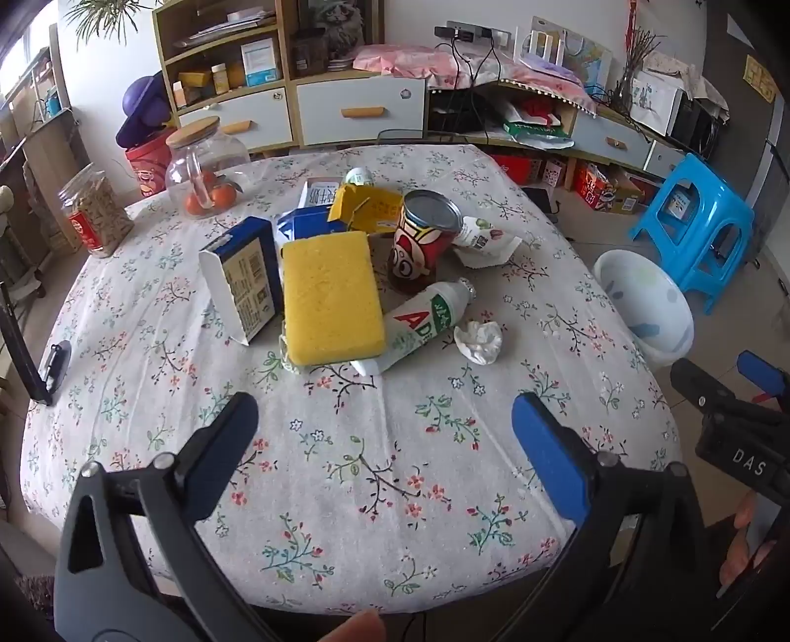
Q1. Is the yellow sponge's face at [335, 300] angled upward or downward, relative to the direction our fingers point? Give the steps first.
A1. Normal (right, down, forward): x=0.12, y=-0.40, z=-0.91
Fingers: x=-0.05, y=-0.30, z=0.95
Result: Up

